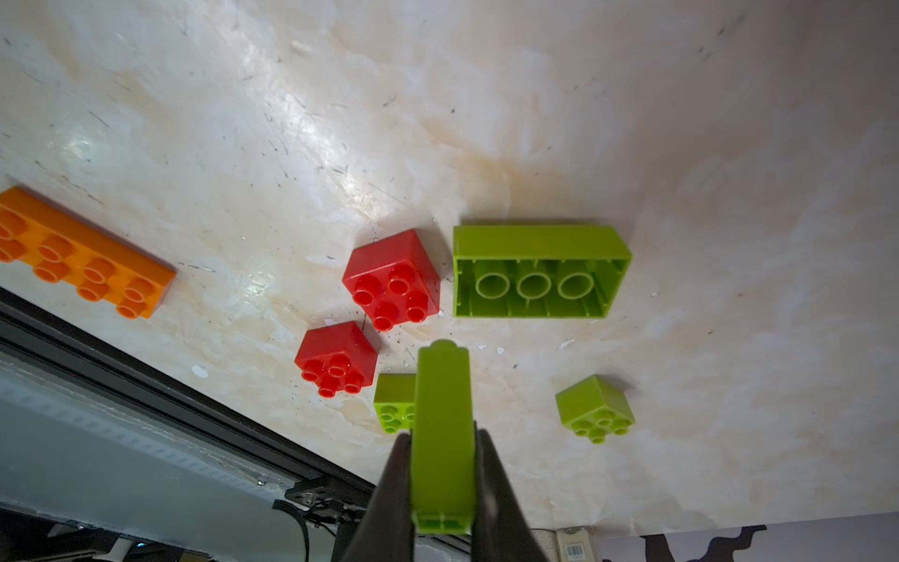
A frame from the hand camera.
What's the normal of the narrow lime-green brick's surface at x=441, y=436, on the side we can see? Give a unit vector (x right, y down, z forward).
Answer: (0.07, -0.70, -0.72)
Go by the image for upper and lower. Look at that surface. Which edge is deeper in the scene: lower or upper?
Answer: the upper edge
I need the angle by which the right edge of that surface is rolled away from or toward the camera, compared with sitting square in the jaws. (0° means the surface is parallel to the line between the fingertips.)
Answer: 3 deg away from the camera
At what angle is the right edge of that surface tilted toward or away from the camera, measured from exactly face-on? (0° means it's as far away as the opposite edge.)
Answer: 3 deg away from the camera
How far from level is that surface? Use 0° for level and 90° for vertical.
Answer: 86 deg
